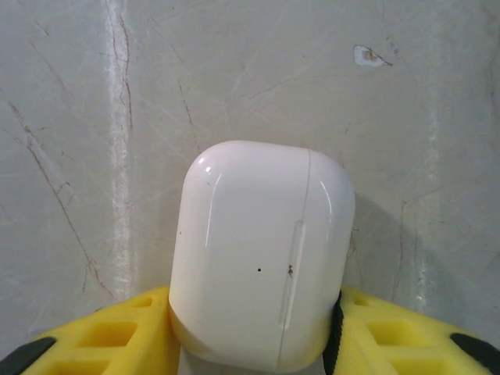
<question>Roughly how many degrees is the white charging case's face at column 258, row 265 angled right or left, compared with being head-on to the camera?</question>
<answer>Left by 1°.</answer>
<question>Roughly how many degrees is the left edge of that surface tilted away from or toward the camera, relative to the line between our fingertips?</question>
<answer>Away by 2°.</answer>
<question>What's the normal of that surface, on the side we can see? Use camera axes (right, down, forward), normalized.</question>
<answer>x=-0.04, y=0.05, z=-1.00</answer>
